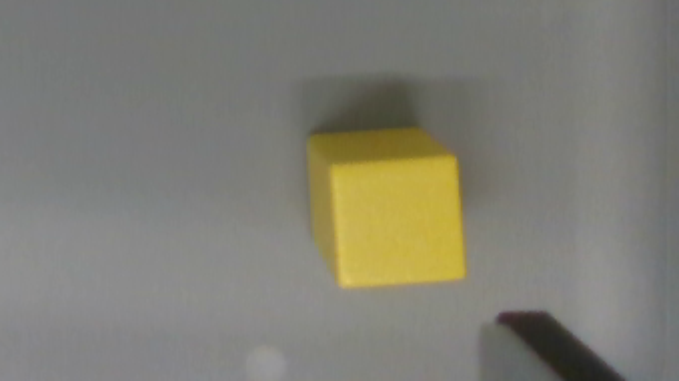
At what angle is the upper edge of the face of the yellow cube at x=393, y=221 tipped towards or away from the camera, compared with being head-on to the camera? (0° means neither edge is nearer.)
17 degrees towards
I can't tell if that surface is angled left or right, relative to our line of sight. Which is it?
right
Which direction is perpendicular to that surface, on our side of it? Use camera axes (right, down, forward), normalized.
(0.22, 0.25, -0.94)
